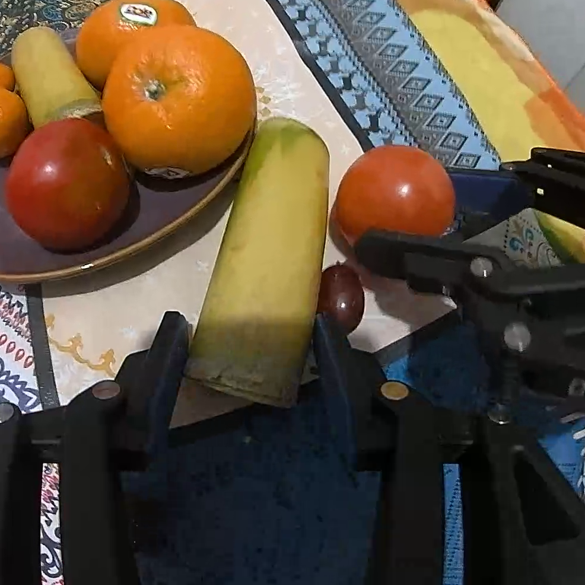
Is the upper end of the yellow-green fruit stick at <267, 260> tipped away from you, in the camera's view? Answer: Yes.
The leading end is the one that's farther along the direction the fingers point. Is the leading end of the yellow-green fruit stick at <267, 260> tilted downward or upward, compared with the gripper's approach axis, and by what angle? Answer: 41° upward.
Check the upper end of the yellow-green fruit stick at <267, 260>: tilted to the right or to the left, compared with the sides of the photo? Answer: To the right.
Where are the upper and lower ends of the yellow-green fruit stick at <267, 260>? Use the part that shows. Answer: <296, 119> and <236, 399>
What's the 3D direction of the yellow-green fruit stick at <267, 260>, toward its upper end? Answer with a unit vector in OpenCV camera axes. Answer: [0.15, -0.90, 0.41]
